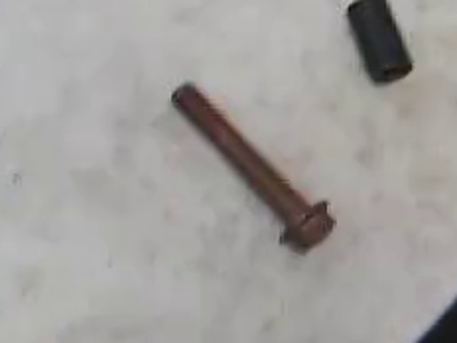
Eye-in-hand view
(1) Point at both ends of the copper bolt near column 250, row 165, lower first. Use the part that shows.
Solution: column 322, row 241 and column 177, row 88
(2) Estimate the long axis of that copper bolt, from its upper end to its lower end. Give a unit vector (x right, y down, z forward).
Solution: [0.64, 0.71, -0.28]
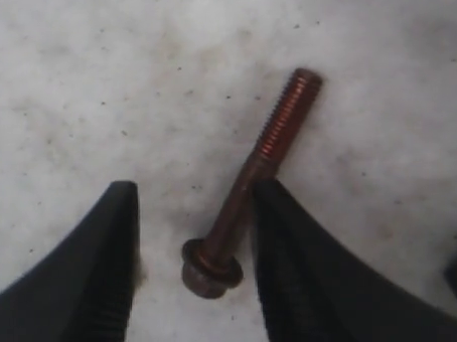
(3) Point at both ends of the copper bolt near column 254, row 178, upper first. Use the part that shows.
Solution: column 311, row 71 and column 194, row 293
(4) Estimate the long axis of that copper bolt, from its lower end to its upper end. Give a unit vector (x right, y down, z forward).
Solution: [0.44, -0.83, -0.34]
